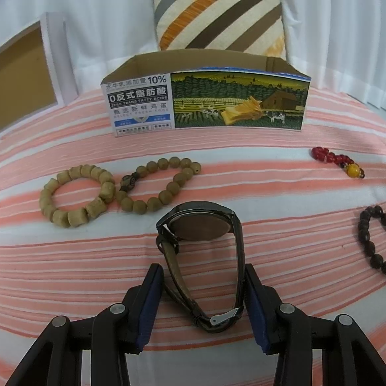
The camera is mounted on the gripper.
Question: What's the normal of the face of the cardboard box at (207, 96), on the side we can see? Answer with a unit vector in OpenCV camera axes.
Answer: x=0.04, y=0.71, z=-0.71

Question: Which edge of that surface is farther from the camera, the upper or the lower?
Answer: The lower edge

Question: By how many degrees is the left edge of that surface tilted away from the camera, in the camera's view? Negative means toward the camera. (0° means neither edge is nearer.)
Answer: -6

